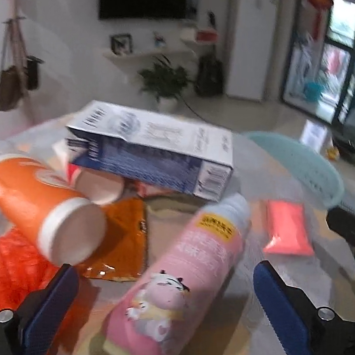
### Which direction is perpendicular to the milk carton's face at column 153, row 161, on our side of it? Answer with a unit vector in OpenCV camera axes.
x=-0.19, y=0.58, z=-0.79

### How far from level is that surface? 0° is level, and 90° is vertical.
87 degrees

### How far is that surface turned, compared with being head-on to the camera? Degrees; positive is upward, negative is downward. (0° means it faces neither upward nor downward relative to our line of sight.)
-33

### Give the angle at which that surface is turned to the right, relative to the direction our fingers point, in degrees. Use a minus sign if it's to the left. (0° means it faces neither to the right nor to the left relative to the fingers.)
-15

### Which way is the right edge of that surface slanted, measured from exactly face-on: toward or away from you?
Toward

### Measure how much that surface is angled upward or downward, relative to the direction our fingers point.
27 degrees down

